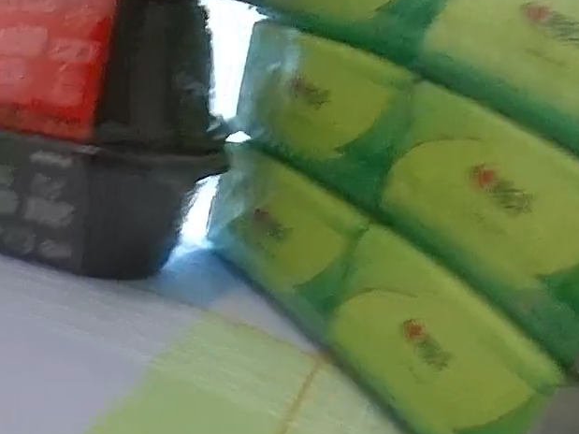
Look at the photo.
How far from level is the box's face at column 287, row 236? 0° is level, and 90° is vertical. 88 deg.
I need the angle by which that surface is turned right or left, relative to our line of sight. Left by 50 deg.
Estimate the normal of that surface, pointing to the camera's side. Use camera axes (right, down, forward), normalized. (-0.76, -0.07, -0.64)
